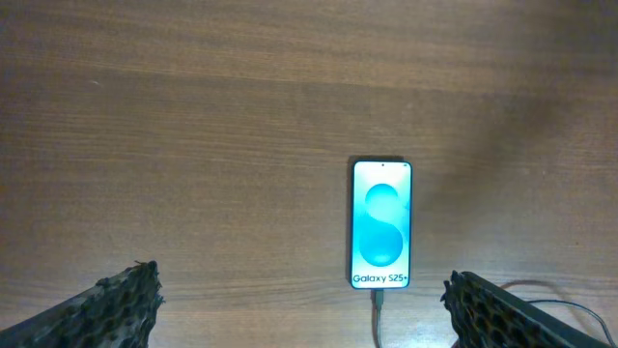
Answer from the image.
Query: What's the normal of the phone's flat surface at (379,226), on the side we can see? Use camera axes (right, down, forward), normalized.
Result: (0.07, 0.00, -1.00)
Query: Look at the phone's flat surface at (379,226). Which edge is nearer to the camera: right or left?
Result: the left edge
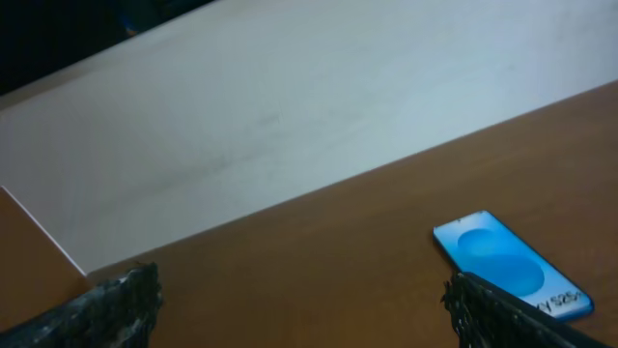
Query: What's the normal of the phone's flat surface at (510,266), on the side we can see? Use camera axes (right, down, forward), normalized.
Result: (-0.39, -0.84, -0.38)
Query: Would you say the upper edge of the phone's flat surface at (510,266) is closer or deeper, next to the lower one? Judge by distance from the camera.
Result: deeper
